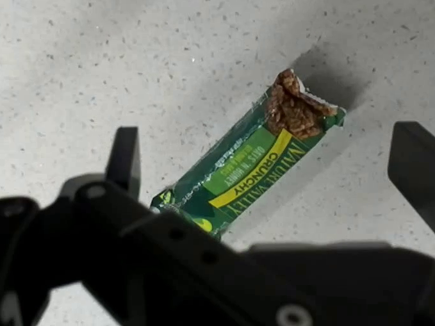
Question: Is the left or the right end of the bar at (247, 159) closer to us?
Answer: the right end

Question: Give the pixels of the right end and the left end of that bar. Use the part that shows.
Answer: (324, 87) and (171, 231)

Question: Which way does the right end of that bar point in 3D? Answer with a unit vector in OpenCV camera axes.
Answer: [0.69, -0.66, -0.31]

